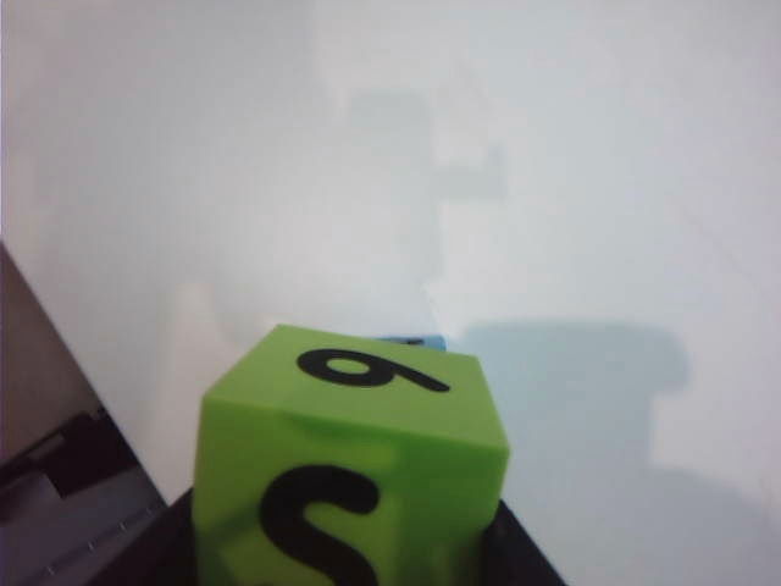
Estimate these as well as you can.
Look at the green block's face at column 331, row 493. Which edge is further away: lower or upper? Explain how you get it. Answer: Normal (right, down, forward): x=-0.05, y=0.15, z=-0.99
Result: the lower edge
